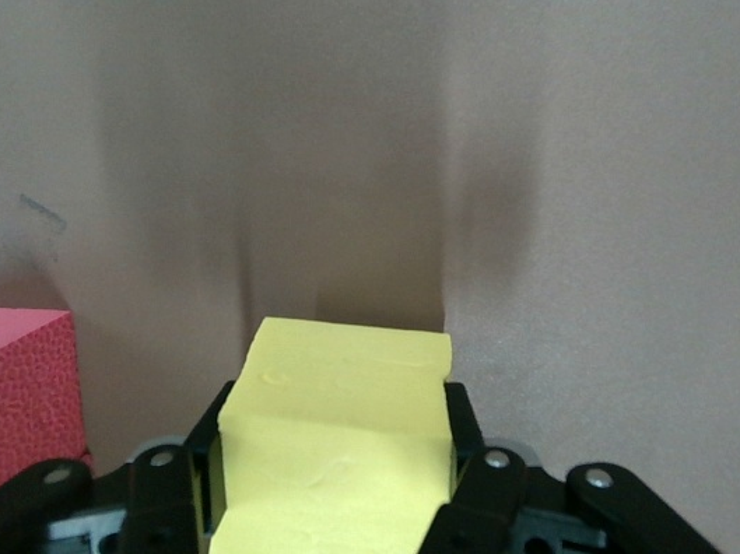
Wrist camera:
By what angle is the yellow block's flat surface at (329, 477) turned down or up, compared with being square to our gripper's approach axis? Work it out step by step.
Normal (right, down, forward): x=-0.07, y=0.22, z=-0.97
Fingers: x=0.02, y=-0.18, z=0.98
Result: 2° down.
